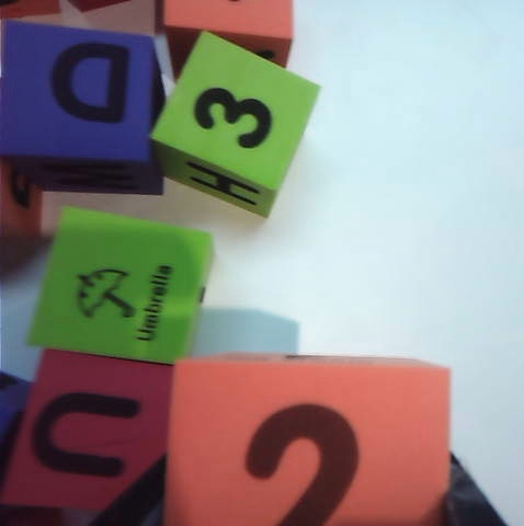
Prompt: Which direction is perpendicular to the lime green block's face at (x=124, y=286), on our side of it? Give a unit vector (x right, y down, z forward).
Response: (0.07, -0.12, -0.99)

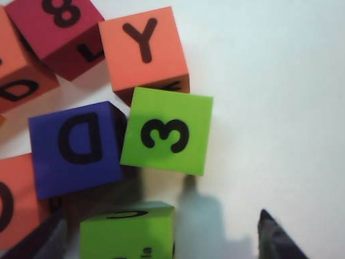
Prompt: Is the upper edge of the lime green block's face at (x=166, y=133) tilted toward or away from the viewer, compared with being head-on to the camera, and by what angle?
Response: 8 degrees away.

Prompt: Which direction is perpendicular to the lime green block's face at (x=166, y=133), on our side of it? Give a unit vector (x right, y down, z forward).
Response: (-0.07, -0.14, -0.99)

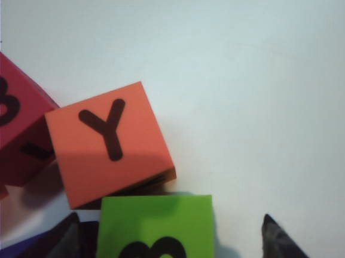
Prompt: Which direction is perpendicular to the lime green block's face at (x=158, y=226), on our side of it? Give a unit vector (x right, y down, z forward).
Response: (-0.03, -0.29, -0.96)

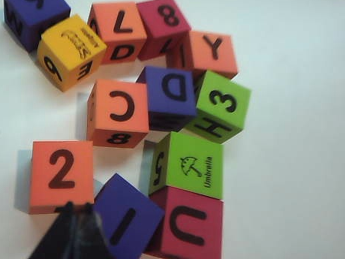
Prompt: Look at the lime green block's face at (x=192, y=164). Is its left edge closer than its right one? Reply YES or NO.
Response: YES

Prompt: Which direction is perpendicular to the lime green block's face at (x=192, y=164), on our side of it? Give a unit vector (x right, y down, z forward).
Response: (0.36, -0.37, -0.86)

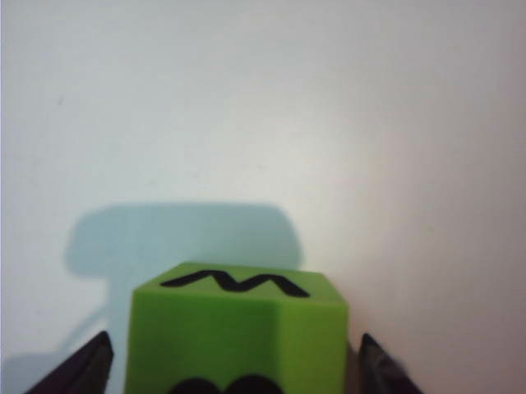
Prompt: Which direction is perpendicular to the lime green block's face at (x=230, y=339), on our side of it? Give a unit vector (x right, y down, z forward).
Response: (0.01, -0.05, -1.00)

